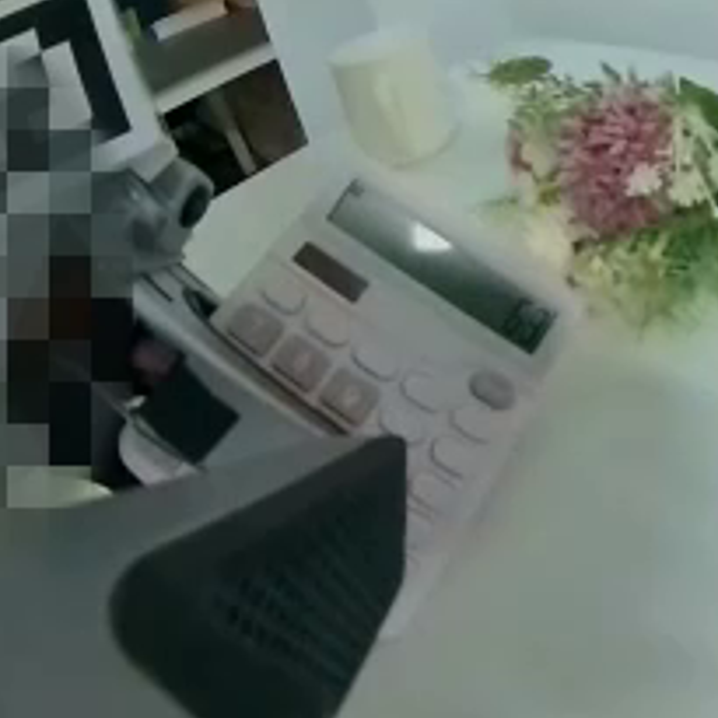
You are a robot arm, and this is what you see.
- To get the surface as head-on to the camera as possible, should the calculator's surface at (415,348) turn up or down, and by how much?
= turn it 5° up
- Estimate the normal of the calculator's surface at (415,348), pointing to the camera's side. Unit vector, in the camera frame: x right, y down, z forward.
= (-0.04, 0.10, -0.99)
